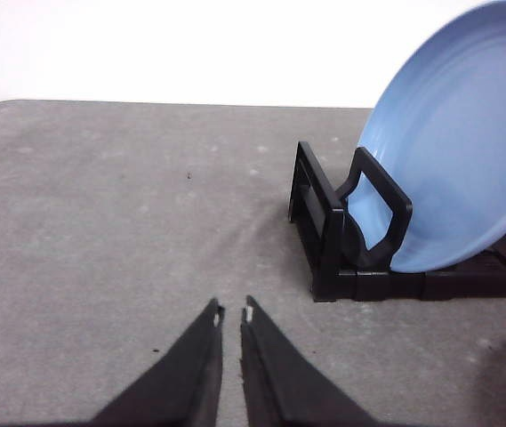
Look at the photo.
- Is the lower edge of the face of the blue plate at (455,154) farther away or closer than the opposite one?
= closer
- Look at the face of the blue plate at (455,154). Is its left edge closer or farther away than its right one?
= farther away
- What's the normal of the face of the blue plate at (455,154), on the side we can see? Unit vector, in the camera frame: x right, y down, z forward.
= [-0.92, -0.27, -0.29]
